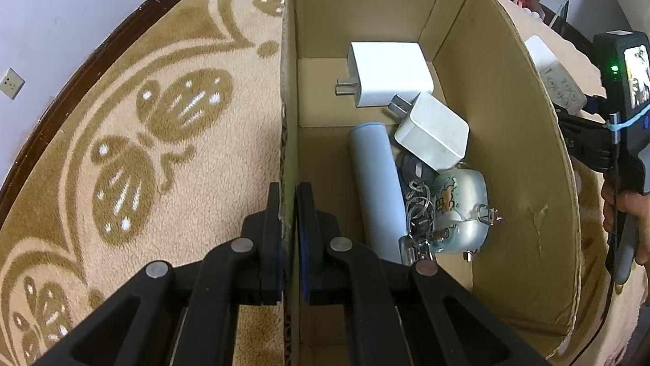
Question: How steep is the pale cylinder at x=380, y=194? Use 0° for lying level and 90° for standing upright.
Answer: 1°

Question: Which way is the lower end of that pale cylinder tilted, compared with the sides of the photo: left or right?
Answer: Right

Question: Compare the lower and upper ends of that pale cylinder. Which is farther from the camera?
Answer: Upper

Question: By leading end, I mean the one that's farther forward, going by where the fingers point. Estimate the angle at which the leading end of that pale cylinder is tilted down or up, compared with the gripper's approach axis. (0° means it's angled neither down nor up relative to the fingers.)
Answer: 46° up

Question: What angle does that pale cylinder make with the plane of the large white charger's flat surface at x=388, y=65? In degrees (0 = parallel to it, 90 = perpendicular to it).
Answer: 2°

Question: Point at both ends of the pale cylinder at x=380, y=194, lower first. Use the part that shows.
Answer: x=390, y=265 and x=367, y=122

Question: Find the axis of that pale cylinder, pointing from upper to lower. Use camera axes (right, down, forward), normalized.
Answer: [0.12, 0.96, -0.26]

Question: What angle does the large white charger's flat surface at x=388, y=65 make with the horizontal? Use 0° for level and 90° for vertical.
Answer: 4°

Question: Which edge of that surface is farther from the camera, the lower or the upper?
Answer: Upper

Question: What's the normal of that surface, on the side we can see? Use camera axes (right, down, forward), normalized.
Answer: [0.05, -0.23, -0.97]

